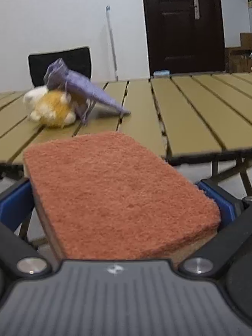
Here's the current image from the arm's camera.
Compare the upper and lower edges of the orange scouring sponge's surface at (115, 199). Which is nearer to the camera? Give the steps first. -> Normal (right, down, forward): (0.01, -0.83, -0.56)
Result: lower
